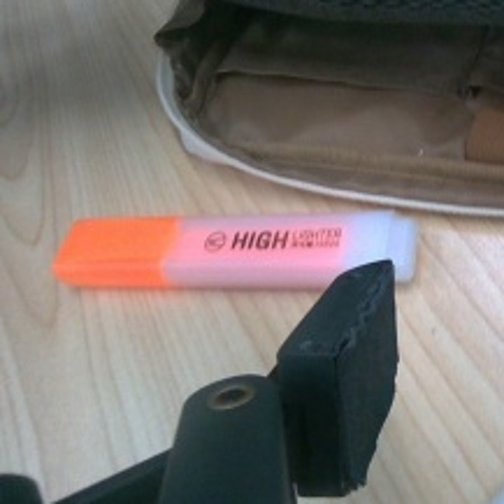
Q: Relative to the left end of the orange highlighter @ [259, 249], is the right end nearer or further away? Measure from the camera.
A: nearer
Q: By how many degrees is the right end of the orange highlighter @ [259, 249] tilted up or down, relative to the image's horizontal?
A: up by 4°
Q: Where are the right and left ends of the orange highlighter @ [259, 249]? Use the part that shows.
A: [417, 237] and [53, 264]
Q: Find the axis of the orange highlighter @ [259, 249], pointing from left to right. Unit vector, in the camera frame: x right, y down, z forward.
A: (0.86, -0.08, -0.51)
